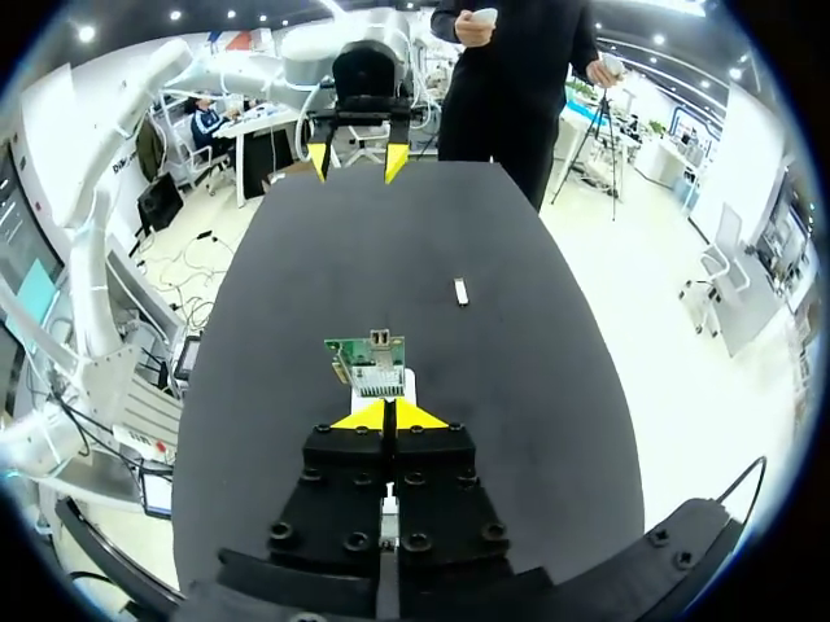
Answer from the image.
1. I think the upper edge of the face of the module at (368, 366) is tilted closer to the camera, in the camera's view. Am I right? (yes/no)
yes
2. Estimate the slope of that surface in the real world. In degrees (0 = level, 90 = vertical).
86 degrees
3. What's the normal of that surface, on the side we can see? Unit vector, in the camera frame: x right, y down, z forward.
x=0.00, y=0.78, z=-0.63
